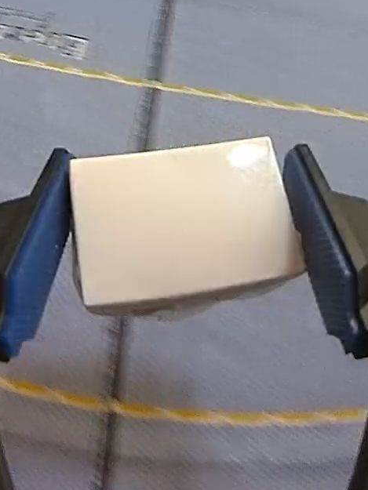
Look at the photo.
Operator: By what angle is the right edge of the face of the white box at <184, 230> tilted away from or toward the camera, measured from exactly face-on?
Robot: 3 deg away from the camera
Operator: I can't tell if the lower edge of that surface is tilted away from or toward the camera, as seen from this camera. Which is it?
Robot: toward the camera
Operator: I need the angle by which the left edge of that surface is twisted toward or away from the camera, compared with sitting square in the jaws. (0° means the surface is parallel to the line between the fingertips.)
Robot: 2 deg toward the camera
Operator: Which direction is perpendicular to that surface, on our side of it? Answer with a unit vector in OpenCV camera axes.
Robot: (0.05, -0.18, -0.98)
